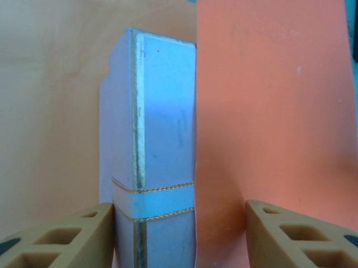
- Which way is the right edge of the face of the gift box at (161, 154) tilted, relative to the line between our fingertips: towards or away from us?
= Away from us.
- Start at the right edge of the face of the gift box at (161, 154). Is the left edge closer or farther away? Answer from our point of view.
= Closer.
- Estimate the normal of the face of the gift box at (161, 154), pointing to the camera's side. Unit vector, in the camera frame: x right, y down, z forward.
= [0.47, 0.00, -0.88]
